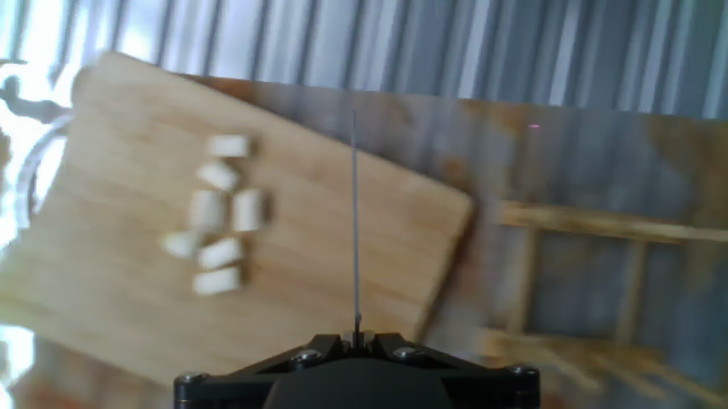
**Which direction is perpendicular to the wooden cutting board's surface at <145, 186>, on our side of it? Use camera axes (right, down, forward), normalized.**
x=0.04, y=0.03, z=-1.00

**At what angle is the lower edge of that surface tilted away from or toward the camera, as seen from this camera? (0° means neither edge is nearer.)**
0 degrees

